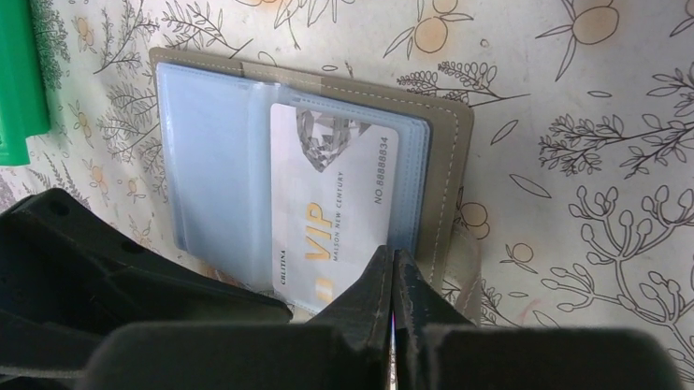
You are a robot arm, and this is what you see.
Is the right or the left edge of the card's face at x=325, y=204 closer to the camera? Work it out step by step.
Normal (right, down, forward): (-0.54, 0.26, -0.80)
Result: right
